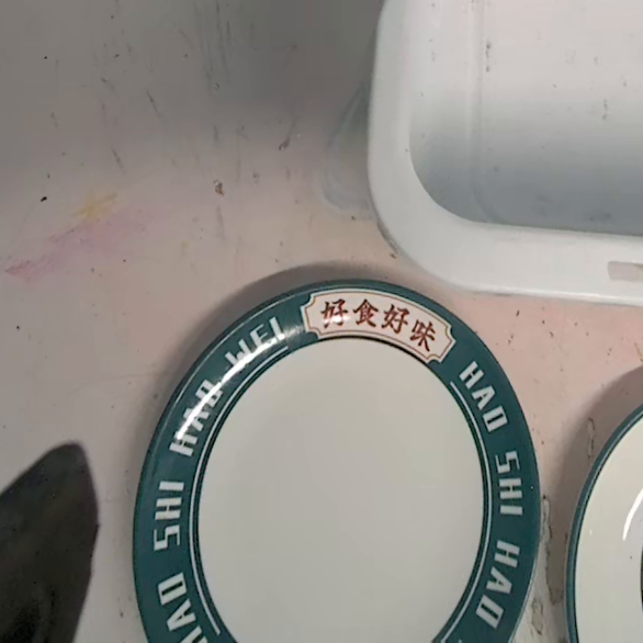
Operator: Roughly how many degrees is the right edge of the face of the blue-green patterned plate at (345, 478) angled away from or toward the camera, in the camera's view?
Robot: toward by 2 deg
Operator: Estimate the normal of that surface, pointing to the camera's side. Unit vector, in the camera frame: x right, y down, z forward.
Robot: [-0.06, -0.15, -0.99]
